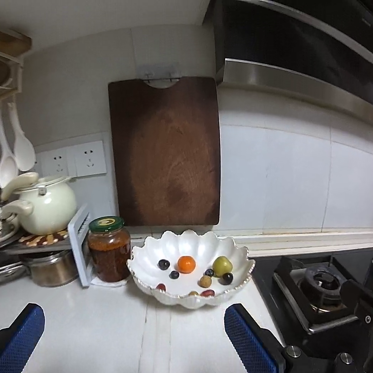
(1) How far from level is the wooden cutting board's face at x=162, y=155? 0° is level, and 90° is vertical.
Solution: 89°
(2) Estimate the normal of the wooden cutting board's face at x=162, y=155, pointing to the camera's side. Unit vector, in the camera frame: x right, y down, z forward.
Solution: [0.08, 0.19, -0.98]
